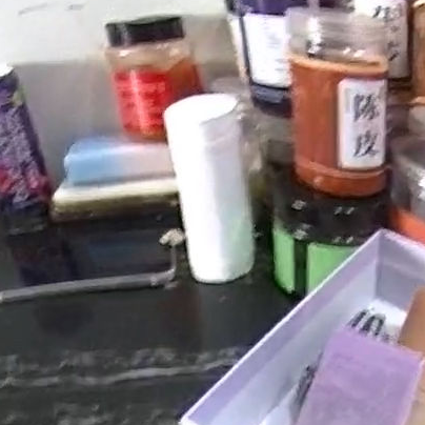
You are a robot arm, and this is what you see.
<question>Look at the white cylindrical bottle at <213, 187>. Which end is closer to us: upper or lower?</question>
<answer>The upper end</answer>
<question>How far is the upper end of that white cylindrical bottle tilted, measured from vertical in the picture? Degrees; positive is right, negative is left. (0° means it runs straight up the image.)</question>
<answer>-9</answer>
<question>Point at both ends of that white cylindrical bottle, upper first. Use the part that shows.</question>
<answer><196, 94> and <226, 282></answer>
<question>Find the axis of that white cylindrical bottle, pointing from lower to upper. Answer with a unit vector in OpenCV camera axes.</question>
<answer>[-0.09, -0.87, -0.48]</answer>
